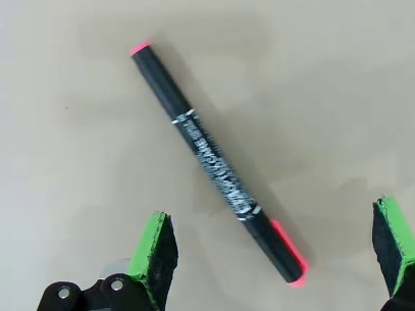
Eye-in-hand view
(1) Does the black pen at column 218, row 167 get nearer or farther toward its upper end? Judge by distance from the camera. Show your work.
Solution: Ends: upper column 137, row 46; lower column 304, row 283
Axis, lower to upper (right, down, forward): (-0.56, -0.80, -0.22)
Result: Nearer
